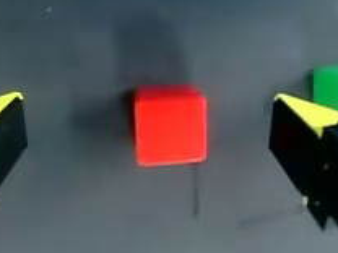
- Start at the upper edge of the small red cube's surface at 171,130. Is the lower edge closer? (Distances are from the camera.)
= no
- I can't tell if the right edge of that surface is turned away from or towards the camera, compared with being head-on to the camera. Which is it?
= away
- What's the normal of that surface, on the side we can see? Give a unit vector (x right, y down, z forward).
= [0.13, 0.31, -0.94]
